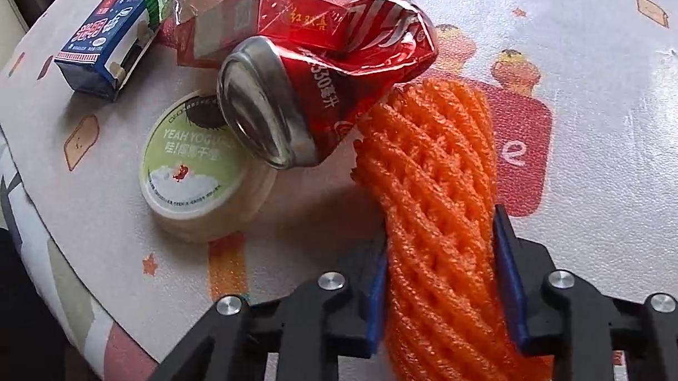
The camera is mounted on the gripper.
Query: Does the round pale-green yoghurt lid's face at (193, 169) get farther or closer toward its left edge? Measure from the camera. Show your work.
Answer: Normal (right, down, forward): (-0.17, -0.40, -0.90)
Result: Farther.
